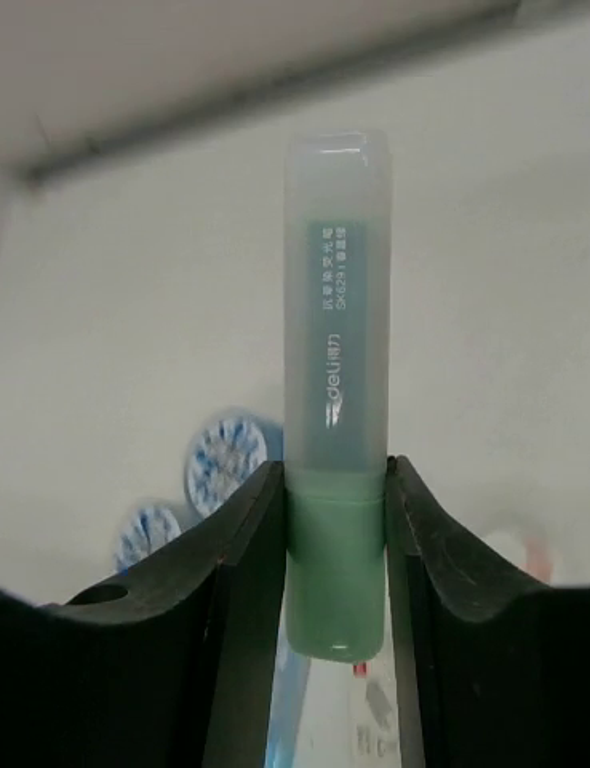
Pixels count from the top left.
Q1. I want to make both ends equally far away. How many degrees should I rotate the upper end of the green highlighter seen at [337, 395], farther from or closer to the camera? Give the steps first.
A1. Ends: upper [337, 131]; lower [338, 661]
Axis, lower to upper (right, down, forward): [0.00, -1.00, -0.02]
Result: Turn it 2° farther from the camera.

